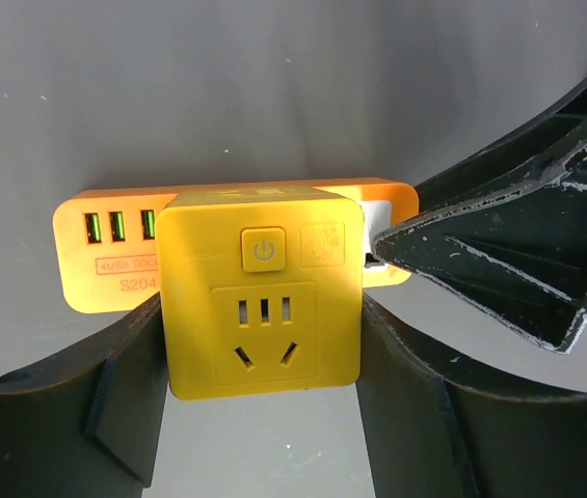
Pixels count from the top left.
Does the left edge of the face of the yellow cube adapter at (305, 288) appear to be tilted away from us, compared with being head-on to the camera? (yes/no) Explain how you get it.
Normal (right, down, forward): [0.18, 0.18, -0.97]
Result: No
